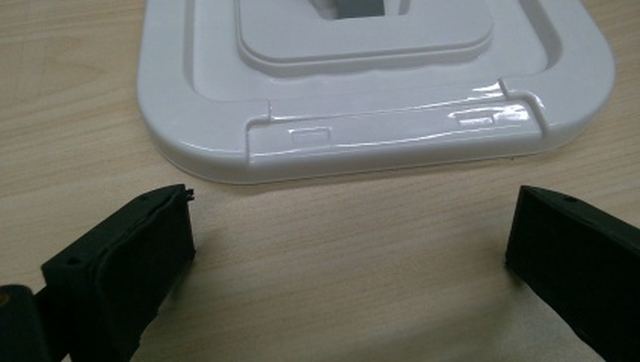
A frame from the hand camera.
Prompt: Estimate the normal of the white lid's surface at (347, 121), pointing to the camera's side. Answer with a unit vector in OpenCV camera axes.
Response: (-0.01, -0.43, -0.90)

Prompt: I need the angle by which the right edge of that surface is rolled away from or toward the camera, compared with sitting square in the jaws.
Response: 0 deg

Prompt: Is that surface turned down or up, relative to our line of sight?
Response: up

